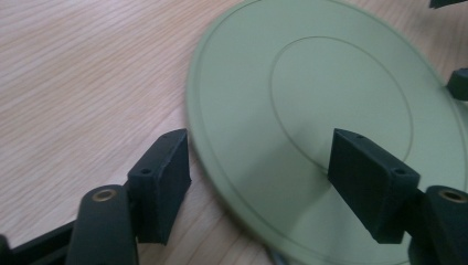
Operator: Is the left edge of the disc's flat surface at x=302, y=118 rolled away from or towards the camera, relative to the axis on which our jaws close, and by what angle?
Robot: towards the camera by 13°
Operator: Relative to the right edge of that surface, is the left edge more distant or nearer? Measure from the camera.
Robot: nearer
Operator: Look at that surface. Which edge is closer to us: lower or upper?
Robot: the lower edge
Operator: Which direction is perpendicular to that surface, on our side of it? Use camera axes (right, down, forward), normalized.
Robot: x=0.22, y=-0.38, z=-0.90
